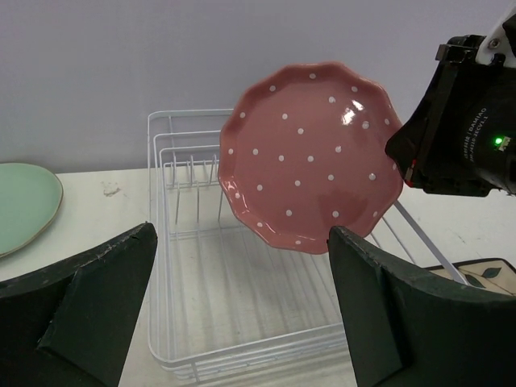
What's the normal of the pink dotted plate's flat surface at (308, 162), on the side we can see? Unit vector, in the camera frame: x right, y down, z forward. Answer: (-0.34, -0.04, -0.94)
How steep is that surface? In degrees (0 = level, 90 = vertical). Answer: 51°
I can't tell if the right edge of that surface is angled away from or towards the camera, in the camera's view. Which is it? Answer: Towards
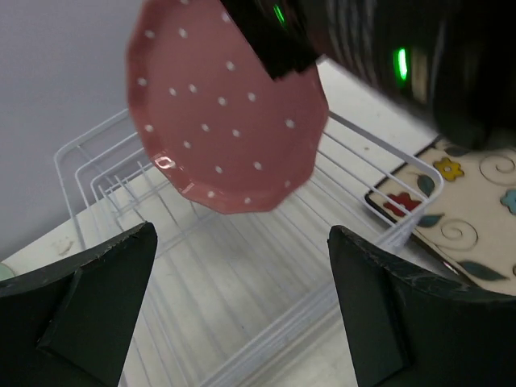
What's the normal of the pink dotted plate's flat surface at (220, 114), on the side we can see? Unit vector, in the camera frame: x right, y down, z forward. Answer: (-0.44, 0.40, -0.80)
